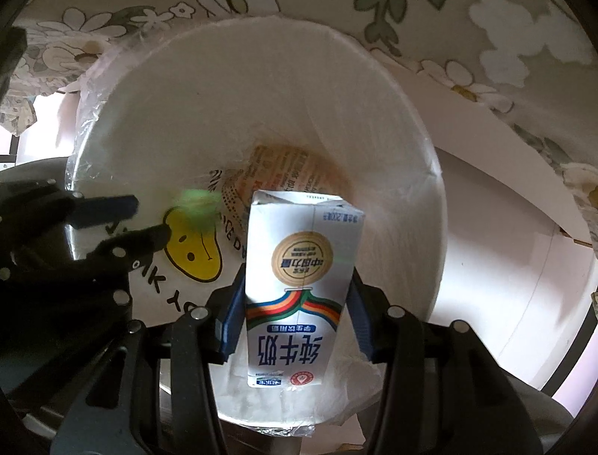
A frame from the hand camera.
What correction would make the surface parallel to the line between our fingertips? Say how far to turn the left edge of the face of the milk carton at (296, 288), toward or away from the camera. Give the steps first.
Normal (right, down, forward): x=0.13, y=0.26, z=-0.96
Line between the fingertips: x=1.00, y=0.00, z=0.01
Result: Turn it away from the camera by 7 degrees
